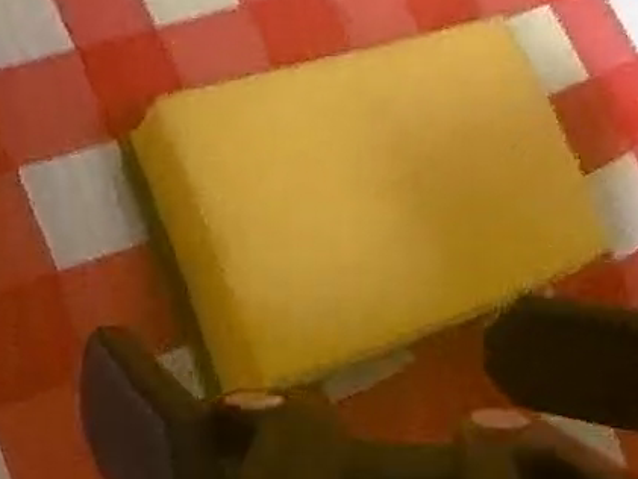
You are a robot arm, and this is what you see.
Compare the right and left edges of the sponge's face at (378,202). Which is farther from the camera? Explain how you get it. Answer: Normal (right, down, forward): [0.43, -0.28, -0.86]
Result: right
